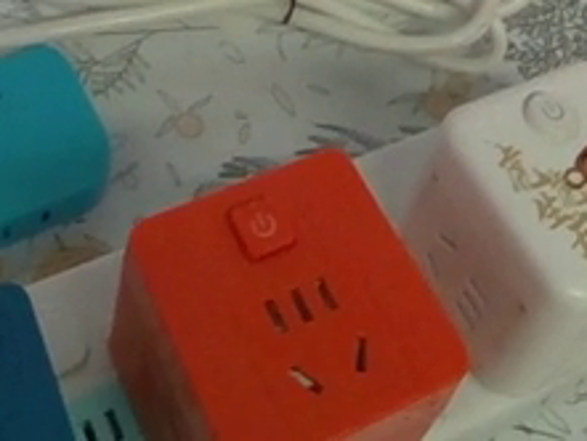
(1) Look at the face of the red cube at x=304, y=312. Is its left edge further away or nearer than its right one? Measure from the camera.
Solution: Nearer.
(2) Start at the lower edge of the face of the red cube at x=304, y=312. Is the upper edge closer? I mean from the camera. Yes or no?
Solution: No.
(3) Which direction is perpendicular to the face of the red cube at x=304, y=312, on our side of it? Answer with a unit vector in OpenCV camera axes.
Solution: (0.18, -0.44, -0.88)
